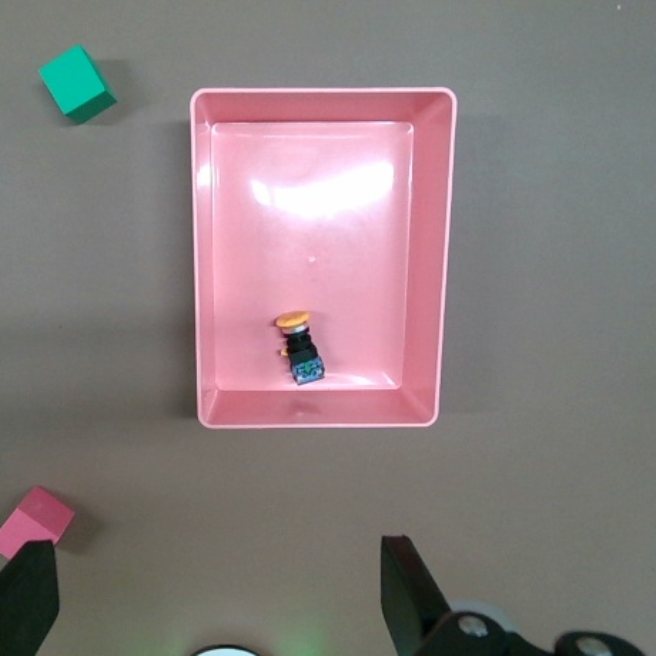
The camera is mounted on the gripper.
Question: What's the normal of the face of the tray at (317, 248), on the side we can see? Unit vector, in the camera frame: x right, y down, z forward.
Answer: x=0.12, y=0.18, z=-0.98

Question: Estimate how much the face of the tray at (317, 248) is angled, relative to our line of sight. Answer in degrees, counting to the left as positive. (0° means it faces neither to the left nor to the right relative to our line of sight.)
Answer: -6

